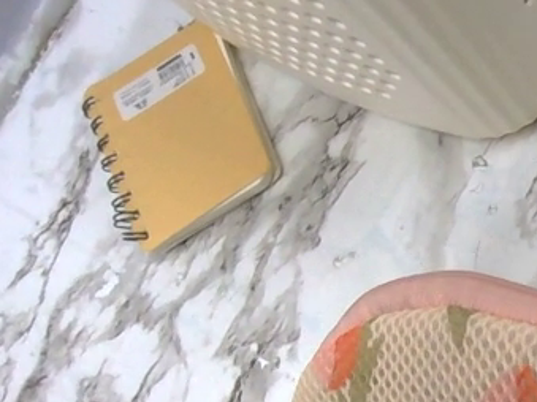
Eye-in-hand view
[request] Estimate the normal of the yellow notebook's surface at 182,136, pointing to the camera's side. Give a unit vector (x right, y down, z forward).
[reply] x=-0.61, y=-0.39, z=-0.70
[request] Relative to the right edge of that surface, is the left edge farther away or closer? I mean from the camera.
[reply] farther away
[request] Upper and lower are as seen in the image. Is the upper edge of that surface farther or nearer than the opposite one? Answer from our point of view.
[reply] farther
